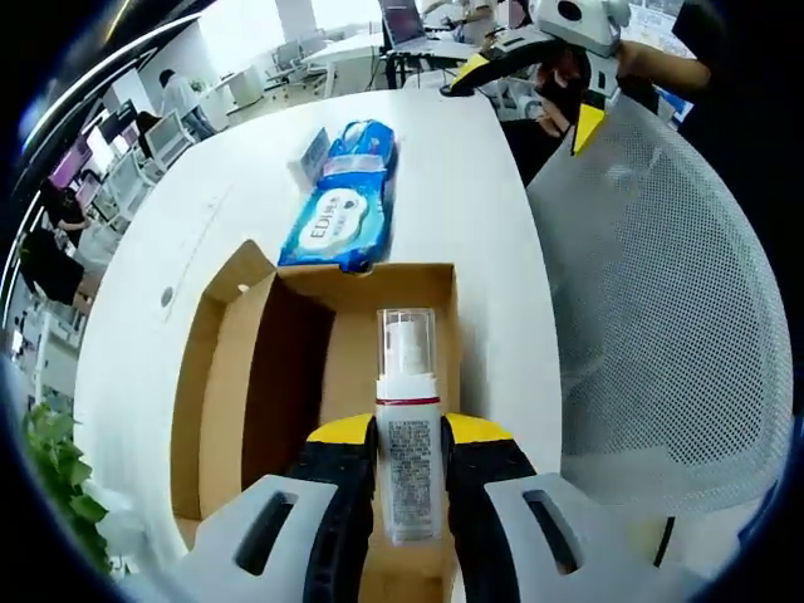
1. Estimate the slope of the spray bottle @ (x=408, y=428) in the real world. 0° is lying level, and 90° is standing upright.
9 degrees.
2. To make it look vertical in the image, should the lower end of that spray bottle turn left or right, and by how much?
Turn it 1 degree left.
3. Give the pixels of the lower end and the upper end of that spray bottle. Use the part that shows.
(x=411, y=544) and (x=406, y=309)
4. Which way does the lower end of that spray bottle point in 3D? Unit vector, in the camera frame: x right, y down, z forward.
(0.01, 0.95, -0.30)
